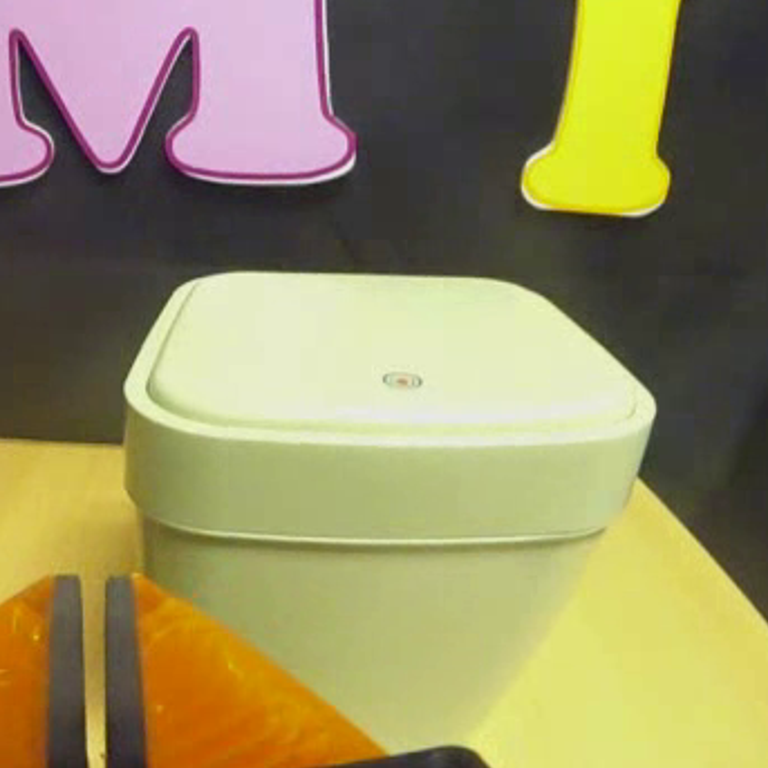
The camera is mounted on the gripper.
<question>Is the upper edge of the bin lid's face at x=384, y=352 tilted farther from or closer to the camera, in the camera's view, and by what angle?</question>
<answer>69° farther from the camera.</answer>
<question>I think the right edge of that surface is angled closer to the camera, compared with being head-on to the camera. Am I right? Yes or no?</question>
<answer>No.</answer>
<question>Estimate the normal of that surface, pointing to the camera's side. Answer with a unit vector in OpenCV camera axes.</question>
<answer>(0.09, -0.91, -0.41)</answer>
